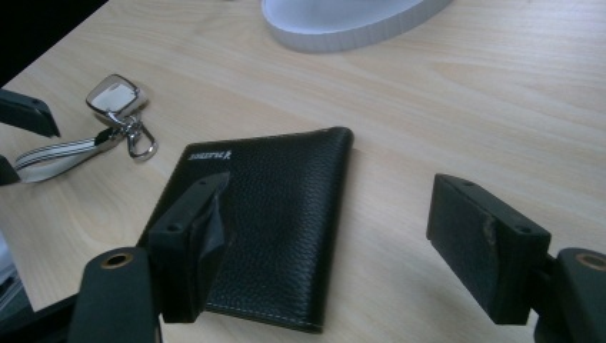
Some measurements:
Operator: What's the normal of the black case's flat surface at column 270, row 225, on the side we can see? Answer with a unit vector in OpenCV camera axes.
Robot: [-0.35, -0.53, -0.77]
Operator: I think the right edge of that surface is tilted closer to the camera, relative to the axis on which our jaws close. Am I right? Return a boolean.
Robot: True
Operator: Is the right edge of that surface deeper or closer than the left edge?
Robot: Closer
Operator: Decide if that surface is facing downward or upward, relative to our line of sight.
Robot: Upward
